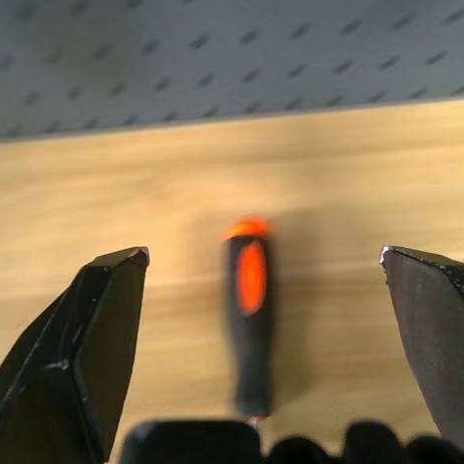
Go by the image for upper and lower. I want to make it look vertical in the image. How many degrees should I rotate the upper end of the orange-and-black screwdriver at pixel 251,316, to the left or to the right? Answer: turn it right by 2 deg
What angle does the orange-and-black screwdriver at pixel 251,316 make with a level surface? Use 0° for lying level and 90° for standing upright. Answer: 8 deg
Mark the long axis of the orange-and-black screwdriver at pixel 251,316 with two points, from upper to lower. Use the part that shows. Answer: 247,218 and 255,423
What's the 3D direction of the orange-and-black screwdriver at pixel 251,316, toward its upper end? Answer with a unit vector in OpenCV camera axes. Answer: [-0.03, -0.95, 0.31]
